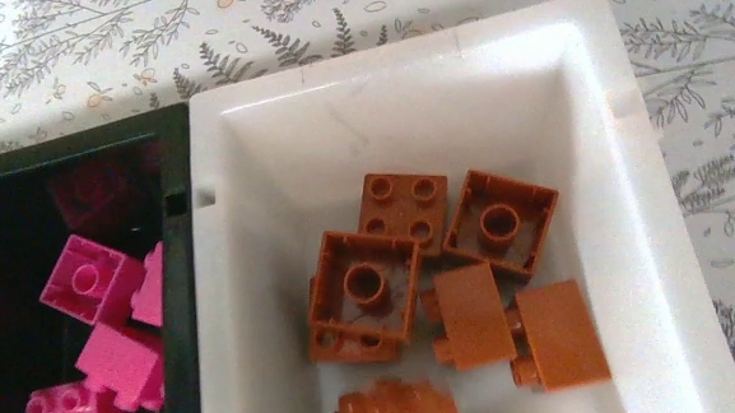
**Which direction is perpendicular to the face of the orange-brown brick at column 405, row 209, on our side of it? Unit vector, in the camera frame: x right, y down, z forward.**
(-0.17, -0.33, -0.93)

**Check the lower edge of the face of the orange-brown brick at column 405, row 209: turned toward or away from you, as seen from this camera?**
toward me

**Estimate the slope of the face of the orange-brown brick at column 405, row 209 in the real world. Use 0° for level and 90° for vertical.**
2 degrees

